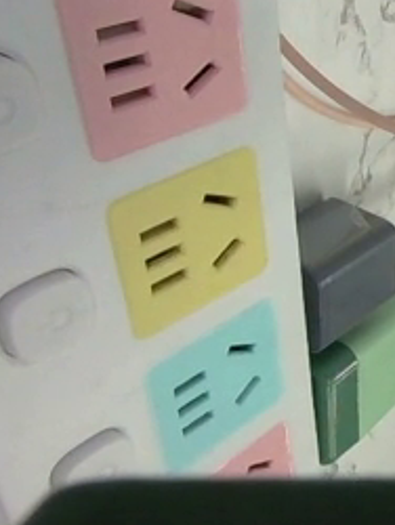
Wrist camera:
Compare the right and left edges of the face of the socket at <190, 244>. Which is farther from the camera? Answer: the right edge
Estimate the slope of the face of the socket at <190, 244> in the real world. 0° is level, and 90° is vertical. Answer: 0 degrees
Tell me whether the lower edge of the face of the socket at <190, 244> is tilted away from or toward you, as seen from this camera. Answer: away from me
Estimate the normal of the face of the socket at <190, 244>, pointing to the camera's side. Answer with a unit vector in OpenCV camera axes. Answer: (0.62, 0.38, -0.69)
